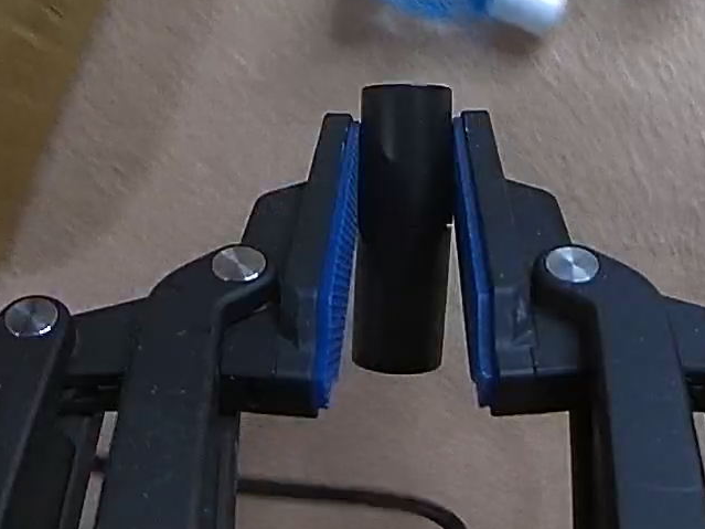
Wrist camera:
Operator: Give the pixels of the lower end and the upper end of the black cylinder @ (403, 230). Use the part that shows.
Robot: (398, 374) and (409, 84)
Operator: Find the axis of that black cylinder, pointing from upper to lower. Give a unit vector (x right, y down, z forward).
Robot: x=-0.04, y=0.98, z=0.19
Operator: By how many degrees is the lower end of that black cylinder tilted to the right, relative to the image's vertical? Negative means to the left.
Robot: -2
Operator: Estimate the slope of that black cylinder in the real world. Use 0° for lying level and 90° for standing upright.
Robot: 9 degrees
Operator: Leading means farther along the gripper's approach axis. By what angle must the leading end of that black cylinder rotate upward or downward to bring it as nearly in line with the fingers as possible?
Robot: turn it down by 60 degrees
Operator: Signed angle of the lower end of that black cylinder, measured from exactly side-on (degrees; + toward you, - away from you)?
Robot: -9
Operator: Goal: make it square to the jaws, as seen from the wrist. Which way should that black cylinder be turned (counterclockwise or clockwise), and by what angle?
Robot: turn it CCW by 2 degrees
